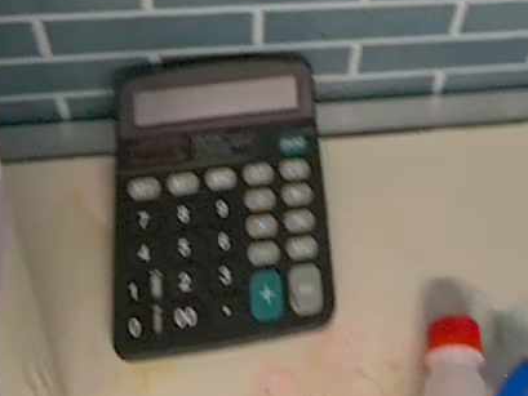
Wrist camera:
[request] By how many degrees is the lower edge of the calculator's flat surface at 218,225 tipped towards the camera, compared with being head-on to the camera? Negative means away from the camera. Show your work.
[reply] Normal (right, down, forward): (0.01, -0.26, -0.96)
Result: 14
